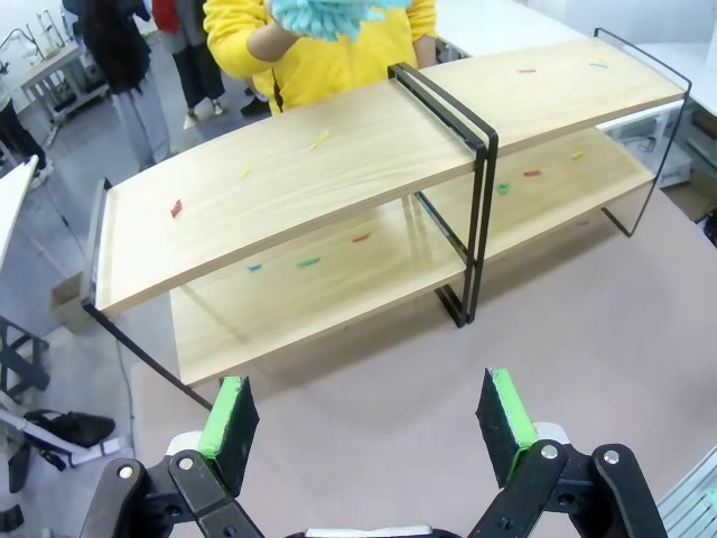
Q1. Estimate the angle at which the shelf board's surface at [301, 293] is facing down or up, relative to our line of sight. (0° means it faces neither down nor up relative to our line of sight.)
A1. Up by 34°.

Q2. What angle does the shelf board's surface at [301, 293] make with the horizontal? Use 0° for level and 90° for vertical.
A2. 1°.

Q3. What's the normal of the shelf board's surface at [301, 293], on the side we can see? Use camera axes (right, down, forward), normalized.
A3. (-0.14, -0.59, -0.80)

